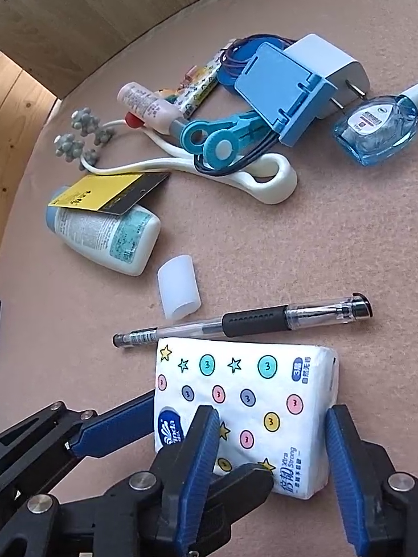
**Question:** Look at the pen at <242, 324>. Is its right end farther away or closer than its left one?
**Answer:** Closer

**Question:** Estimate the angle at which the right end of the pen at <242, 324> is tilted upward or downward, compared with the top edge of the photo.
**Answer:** Up by 7°

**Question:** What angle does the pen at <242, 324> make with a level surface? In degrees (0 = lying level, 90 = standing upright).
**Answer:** 1°

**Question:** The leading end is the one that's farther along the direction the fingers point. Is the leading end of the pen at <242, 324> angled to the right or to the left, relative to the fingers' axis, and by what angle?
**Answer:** Left by 63°

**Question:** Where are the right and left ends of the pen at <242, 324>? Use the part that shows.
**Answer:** <371, 308> and <112, 340>

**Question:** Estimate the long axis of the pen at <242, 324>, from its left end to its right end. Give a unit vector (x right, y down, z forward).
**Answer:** x=0.78, y=-0.17, z=-0.60

